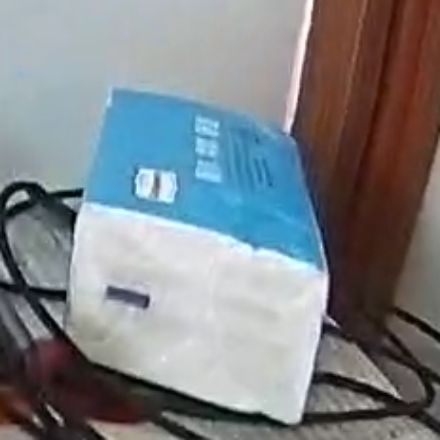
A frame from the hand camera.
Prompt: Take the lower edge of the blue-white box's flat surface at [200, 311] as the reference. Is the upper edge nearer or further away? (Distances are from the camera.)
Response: nearer

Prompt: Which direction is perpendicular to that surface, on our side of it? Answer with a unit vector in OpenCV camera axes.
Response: x=-0.01, y=0.30, z=-0.95

